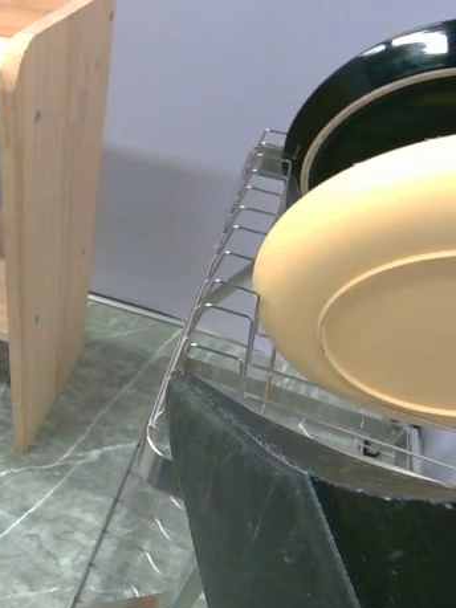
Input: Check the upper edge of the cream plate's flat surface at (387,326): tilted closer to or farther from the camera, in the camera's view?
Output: closer
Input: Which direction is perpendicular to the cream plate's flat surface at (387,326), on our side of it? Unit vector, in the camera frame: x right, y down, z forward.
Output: (-0.15, 0.68, -0.72)
